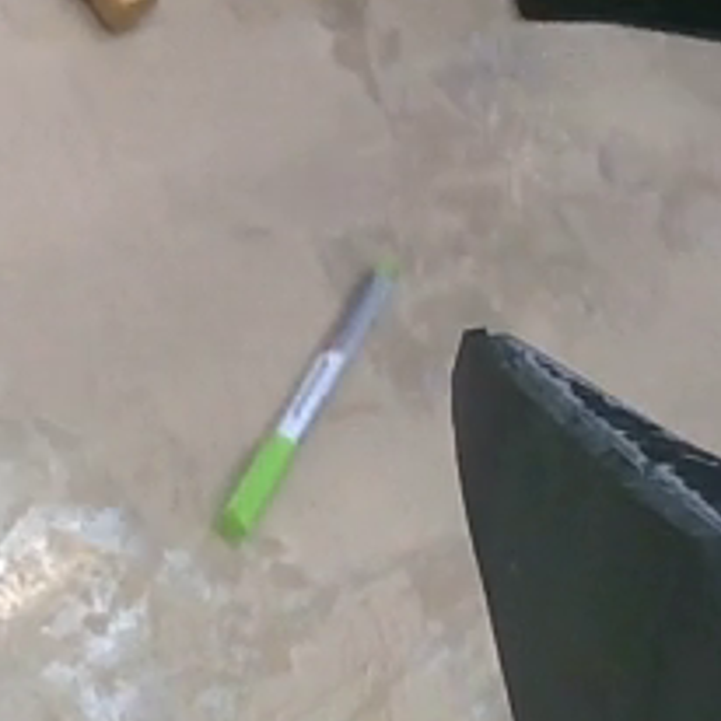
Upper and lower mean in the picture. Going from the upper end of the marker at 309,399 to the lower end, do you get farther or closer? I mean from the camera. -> closer
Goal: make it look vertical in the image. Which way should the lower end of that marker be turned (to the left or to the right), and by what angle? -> turn it right by 31°
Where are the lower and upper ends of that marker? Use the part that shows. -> 224,537 and 391,263
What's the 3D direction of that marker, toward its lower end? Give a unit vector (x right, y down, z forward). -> x=-0.38, y=0.64, z=-0.67
